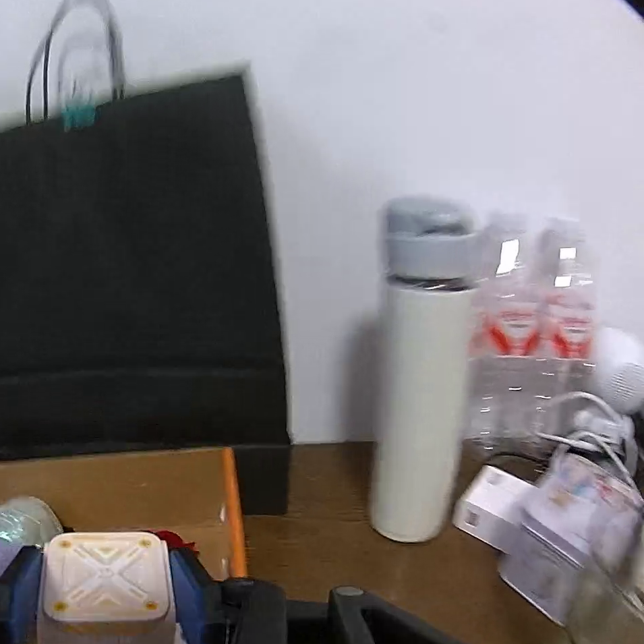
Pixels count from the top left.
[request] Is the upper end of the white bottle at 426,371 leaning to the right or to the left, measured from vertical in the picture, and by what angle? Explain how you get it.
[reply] Ends: upper 421,197; lower 406,543
Result: right by 3 deg
